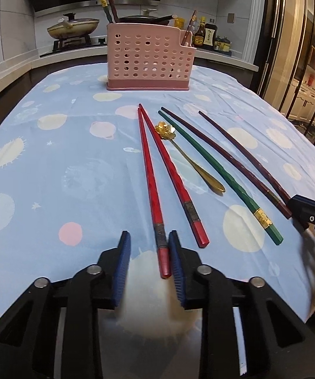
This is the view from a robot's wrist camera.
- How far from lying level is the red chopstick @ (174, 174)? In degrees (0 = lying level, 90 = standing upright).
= 1°
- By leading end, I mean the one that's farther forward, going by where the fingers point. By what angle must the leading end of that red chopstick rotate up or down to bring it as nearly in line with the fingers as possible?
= Turn it down by 35°
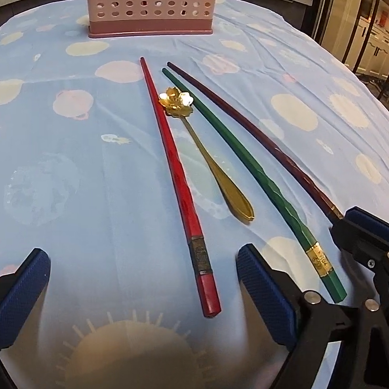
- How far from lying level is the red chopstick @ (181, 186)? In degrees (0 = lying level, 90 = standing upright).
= 1°
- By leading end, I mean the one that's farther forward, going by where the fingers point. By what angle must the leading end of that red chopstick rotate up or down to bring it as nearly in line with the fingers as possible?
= Turn it down by 37°
